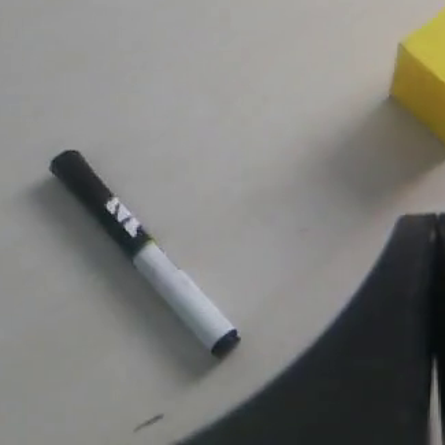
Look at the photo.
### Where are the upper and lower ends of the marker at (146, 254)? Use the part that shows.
(58, 155) and (230, 351)

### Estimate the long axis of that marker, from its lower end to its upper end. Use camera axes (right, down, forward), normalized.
[-0.64, -0.71, 0.30]

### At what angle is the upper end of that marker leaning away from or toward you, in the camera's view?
20 deg away

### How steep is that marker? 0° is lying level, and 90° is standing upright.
3 deg

